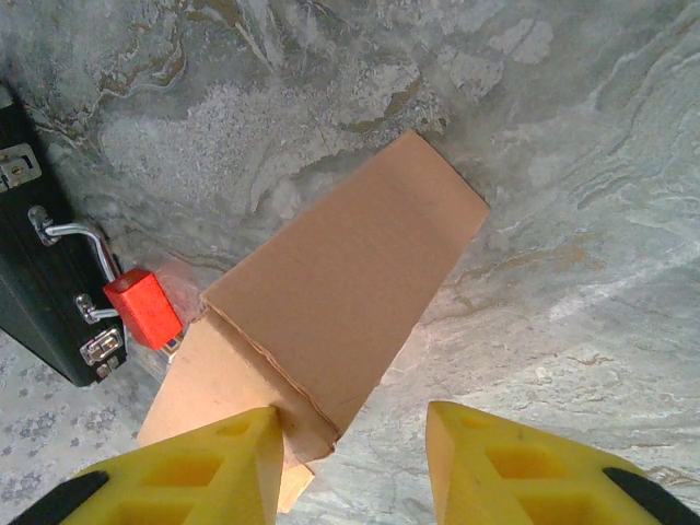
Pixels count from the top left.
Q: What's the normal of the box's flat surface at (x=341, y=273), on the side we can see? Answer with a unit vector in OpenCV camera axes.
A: x=0.47, y=-0.45, z=-0.76
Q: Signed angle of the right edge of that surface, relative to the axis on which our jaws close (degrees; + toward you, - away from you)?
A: -29
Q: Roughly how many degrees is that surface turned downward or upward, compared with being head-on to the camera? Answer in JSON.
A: {"direction": "up", "degrees": 29}
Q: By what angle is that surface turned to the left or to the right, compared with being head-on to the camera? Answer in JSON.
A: {"direction": "right", "degrees": 31}
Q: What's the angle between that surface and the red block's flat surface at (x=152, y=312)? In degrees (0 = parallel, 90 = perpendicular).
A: 40 degrees
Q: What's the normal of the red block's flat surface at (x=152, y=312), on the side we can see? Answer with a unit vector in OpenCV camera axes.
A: x=0.83, y=0.10, z=-0.55
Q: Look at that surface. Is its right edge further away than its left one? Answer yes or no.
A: yes
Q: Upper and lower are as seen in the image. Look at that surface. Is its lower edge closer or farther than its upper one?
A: farther
